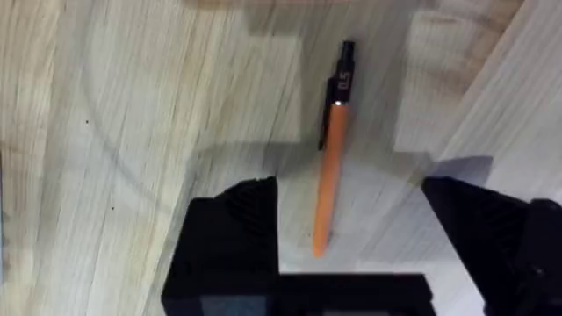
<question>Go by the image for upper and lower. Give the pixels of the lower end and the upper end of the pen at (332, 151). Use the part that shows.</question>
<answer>(319, 257) and (345, 41)</answer>
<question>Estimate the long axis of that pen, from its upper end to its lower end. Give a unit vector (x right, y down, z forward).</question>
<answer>(-0.05, 0.91, 0.40)</answer>
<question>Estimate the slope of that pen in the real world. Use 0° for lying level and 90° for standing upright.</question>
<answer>0 degrees</answer>
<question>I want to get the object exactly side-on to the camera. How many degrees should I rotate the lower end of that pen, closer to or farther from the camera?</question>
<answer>turn it 24 degrees closer to the camera</answer>
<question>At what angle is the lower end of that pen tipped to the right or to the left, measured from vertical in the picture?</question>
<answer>7 degrees left</answer>
